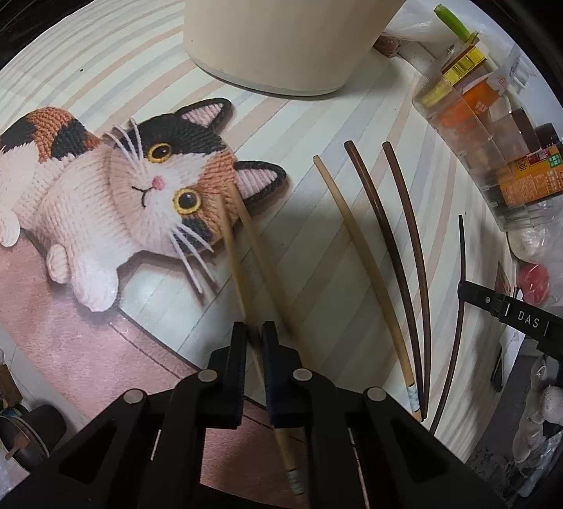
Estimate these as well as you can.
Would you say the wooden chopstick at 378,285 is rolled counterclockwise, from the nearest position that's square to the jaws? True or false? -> True.
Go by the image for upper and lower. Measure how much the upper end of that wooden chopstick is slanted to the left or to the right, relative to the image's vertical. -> 21 degrees left.
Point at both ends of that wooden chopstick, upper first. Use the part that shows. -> 313,156 and 417,422
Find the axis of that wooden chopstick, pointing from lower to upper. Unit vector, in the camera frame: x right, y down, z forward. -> [-0.45, -0.89, 0.00]
